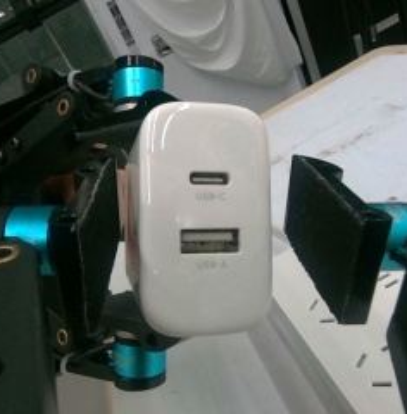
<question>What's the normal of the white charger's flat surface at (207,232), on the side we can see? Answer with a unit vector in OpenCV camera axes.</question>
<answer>x=0.22, y=-0.05, z=-0.97</answer>
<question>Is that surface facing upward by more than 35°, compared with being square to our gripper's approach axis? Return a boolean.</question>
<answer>false</answer>
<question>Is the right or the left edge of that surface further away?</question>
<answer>the right edge</answer>
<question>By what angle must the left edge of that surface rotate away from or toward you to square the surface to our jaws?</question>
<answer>turn it 8° away from me</answer>
